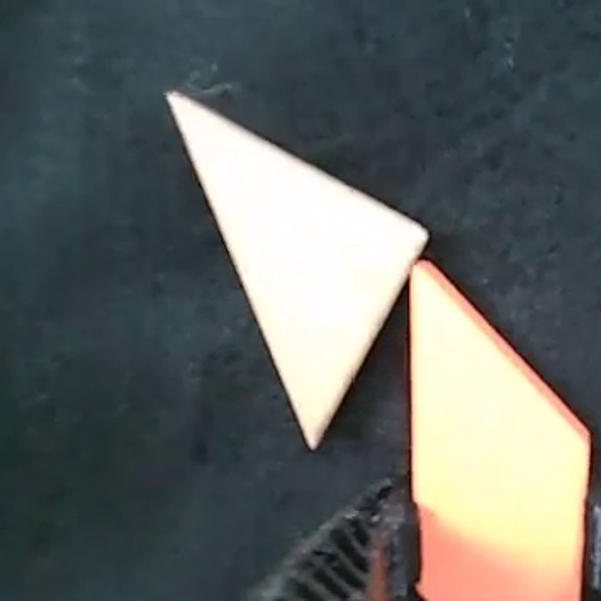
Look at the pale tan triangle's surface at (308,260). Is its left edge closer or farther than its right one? Farther.
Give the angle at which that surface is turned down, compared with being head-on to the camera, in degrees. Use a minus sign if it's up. 7
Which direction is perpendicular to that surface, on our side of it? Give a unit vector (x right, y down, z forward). [-0.33, 0.16, -0.93]
